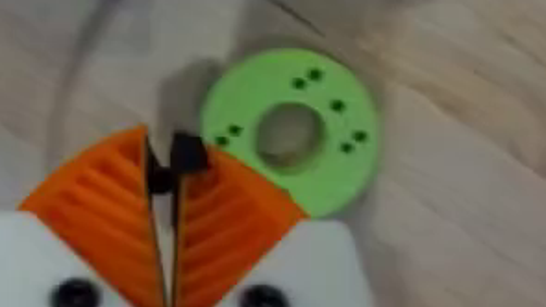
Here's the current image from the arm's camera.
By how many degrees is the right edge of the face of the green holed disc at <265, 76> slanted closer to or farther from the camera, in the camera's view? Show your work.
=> Normal (right, down, forward): x=0.09, y=0.24, z=-0.97
Result: 5 degrees farther from the camera
